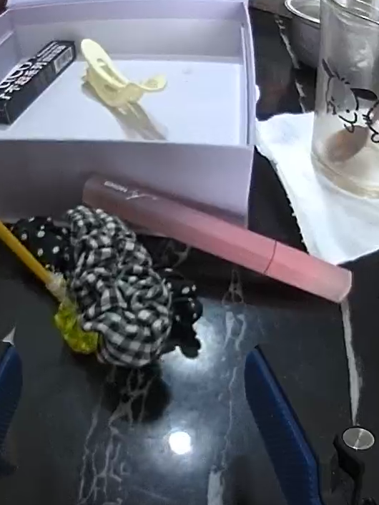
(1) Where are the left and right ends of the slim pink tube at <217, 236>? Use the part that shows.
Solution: <84, 185> and <349, 289>
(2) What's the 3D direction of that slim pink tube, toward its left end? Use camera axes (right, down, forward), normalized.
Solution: (-0.93, -0.37, 0.02)
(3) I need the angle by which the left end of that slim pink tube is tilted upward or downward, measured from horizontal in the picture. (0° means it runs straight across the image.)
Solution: upward by 22°
